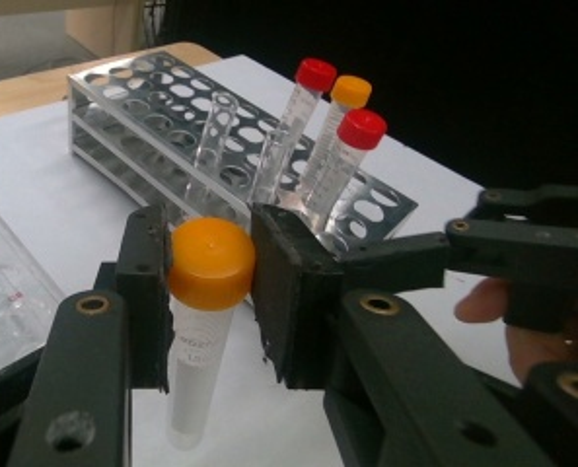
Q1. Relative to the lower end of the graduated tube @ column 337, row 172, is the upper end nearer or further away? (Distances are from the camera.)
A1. Nearer.

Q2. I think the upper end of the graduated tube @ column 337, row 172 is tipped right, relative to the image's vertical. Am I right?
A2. Yes.

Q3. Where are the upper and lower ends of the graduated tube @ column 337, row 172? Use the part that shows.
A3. column 371, row 111 and column 306, row 228

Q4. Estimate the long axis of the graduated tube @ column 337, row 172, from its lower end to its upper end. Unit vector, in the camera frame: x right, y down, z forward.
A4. [0.33, -0.65, -0.69]

